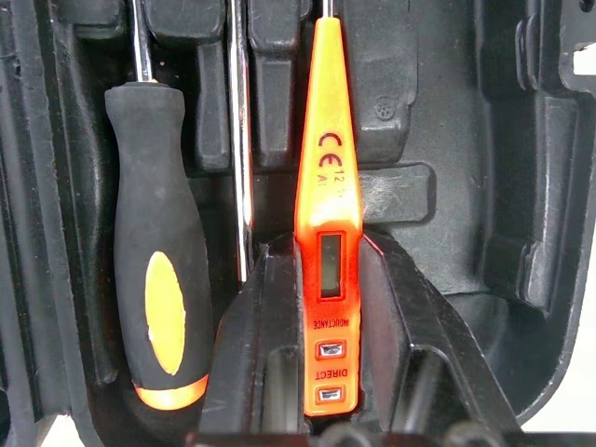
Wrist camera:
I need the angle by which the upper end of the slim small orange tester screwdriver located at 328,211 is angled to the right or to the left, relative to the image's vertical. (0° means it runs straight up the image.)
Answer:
Left by 1 degree
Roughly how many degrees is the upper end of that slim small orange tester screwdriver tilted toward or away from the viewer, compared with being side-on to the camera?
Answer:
Toward by 7 degrees
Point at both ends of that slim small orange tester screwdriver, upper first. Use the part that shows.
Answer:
325,0 and 330,416
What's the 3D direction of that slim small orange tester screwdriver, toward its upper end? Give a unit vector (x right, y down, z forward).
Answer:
[-0.02, -0.99, -0.12]
